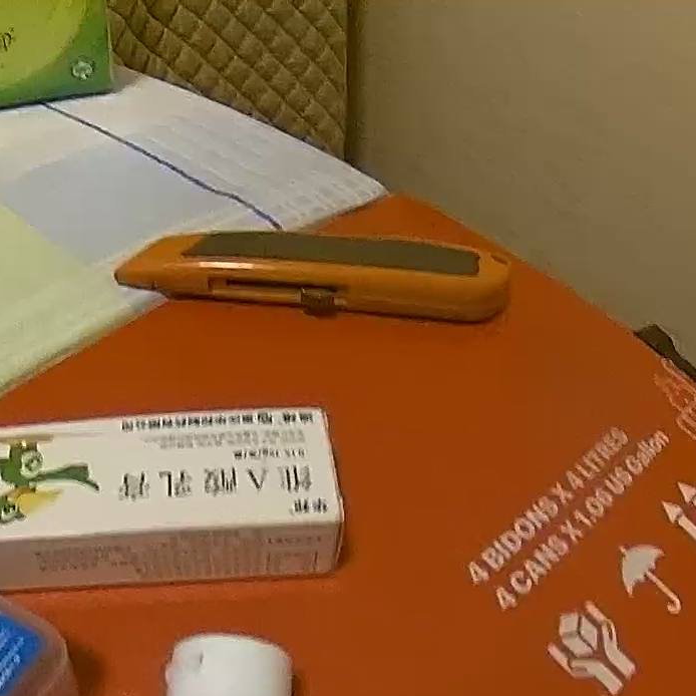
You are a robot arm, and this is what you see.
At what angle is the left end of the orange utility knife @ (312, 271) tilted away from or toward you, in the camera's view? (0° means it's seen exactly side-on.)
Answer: 1 degree toward me
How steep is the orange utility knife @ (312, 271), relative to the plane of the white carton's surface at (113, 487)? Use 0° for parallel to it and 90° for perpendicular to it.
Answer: 1 degree
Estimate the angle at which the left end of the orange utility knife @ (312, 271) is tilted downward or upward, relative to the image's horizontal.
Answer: 4 degrees upward
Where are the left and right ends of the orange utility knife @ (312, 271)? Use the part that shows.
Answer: (115, 265) and (508, 294)
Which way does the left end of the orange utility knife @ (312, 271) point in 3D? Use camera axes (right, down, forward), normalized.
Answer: [-0.99, -0.08, -0.06]
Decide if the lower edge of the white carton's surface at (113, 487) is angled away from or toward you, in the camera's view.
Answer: Toward me
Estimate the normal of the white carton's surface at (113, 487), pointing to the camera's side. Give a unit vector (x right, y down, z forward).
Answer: [0.11, -0.75, -0.65]
